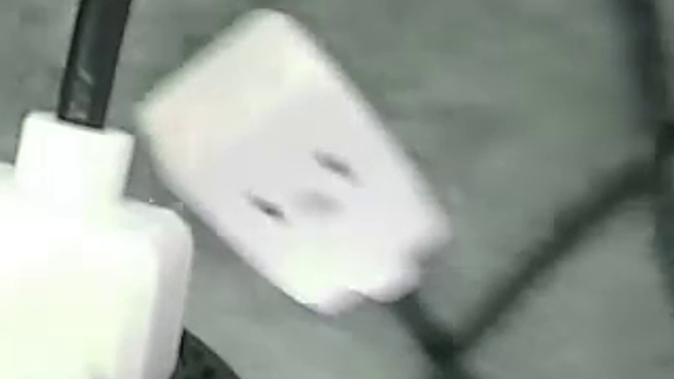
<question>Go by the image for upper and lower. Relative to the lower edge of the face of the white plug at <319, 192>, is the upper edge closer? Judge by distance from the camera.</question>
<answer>Yes.</answer>
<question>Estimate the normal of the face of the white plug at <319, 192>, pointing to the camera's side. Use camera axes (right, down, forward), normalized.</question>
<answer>x=0.34, y=0.45, z=-0.83</answer>
